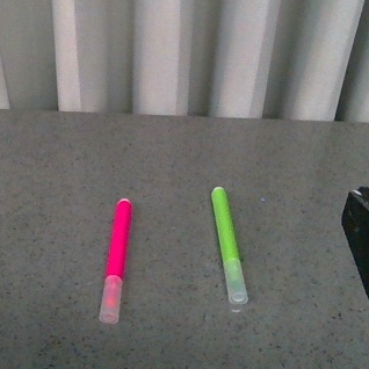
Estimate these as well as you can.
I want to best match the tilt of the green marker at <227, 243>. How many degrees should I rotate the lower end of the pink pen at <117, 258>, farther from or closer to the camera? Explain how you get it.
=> Ends: lower <108, 323>; upper <125, 198>
Axis, upper to lower (right, down, forward): [0.00, 0.68, -0.73]
Other ends: lower <239, 303>; upper <217, 187>
Other axis, upper to lower: [0.06, 0.66, -0.75]
Result: turn it 2° closer to the camera
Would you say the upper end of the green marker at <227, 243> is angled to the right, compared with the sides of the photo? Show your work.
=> Ends: upper <217, 187>; lower <239, 303>
Result: no
